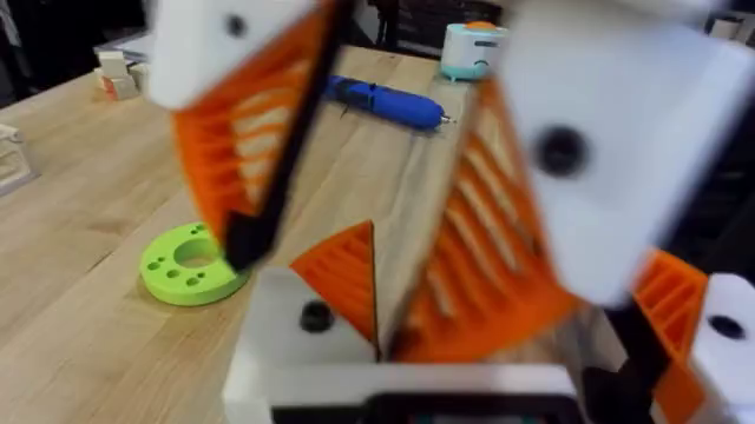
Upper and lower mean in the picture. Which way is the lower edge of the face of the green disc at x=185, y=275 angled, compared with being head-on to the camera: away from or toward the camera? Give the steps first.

Normal (right, down, forward): x=0.12, y=-0.79, z=-0.60
Result: toward the camera

